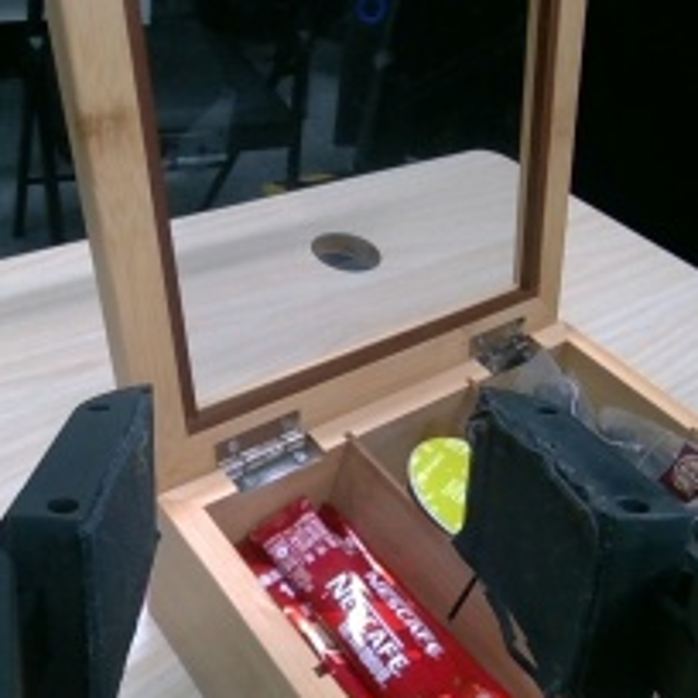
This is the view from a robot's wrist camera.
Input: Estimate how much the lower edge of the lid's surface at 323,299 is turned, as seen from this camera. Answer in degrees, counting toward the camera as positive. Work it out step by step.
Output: Normal (right, down, forward): (0.68, 0.13, -0.72)
Result: -6
